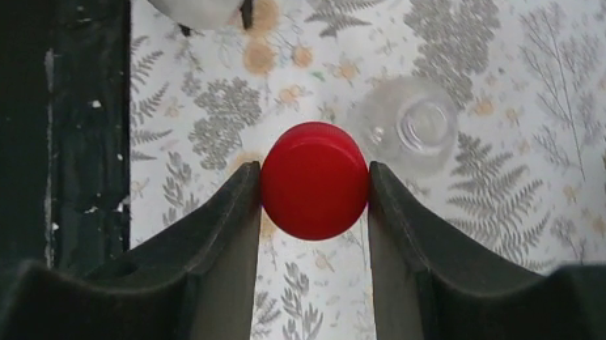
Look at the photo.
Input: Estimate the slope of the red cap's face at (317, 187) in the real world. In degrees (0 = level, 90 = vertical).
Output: 18 degrees
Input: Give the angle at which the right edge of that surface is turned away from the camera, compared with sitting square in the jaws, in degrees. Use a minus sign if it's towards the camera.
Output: 2
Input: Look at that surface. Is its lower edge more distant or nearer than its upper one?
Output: more distant
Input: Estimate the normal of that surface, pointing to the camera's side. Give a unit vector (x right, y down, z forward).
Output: [-0.01, 0.34, -0.94]
